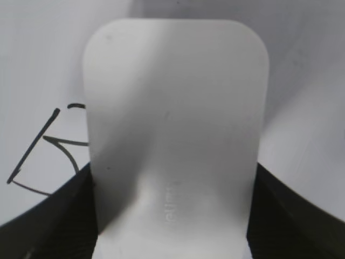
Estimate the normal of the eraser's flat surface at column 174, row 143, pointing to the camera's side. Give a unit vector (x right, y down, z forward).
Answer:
x=-0.03, y=0.31, z=-0.95
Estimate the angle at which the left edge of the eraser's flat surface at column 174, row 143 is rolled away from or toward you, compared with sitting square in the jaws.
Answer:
3° away from me
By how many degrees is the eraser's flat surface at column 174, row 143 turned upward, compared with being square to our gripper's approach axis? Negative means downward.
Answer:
9
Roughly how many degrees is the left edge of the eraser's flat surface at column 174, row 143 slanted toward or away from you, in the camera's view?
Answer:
2° away from me
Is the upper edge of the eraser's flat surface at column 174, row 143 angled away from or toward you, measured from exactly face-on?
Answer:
toward me
